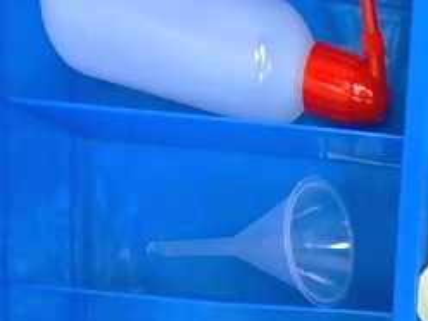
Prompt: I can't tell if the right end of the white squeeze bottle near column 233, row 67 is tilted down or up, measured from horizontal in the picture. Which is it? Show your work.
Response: Ends: right column 387, row 88; left column 46, row 39
Result: down

